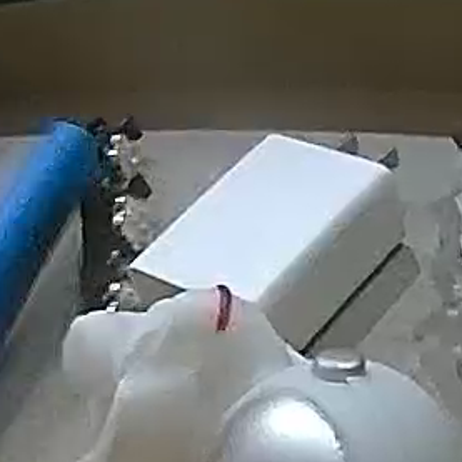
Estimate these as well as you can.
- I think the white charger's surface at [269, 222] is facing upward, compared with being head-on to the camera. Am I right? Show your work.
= Normal (right, down, forward): [-0.28, -0.73, -0.62]
Result: yes
